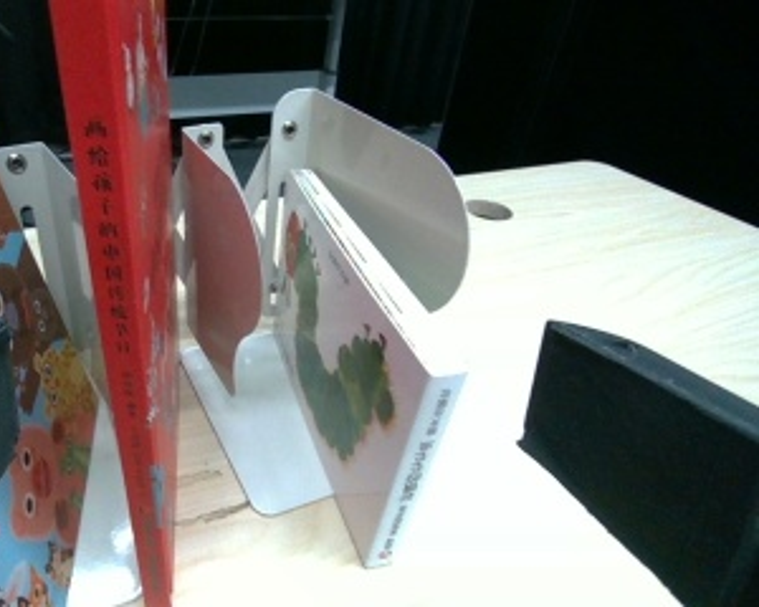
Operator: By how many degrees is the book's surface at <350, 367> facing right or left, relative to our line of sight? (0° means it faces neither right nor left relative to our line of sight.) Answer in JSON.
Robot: {"direction": "left", "degrees": 68}
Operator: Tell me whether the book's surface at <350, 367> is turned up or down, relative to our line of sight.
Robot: down
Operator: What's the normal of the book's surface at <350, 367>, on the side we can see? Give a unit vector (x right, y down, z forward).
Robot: [-0.90, 0.08, -0.43]
